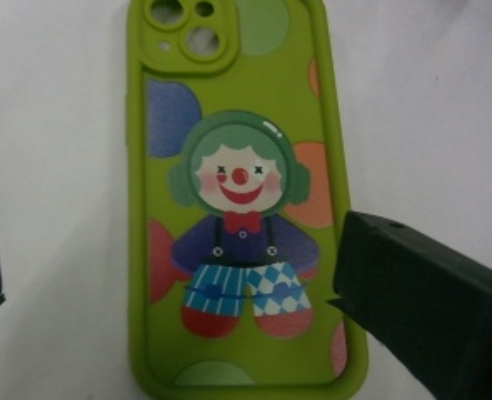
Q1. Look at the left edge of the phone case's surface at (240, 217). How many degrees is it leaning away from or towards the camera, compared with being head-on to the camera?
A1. Towards by 17 degrees

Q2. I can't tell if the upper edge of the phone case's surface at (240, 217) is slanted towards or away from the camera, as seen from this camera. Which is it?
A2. Away

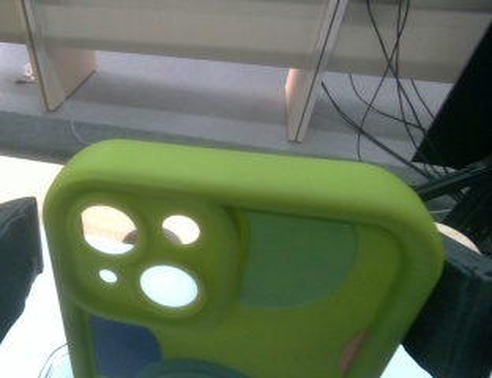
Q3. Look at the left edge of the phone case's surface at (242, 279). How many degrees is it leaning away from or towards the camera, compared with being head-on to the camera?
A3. Towards by 2 degrees

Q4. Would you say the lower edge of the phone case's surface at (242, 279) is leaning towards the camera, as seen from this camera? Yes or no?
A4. No

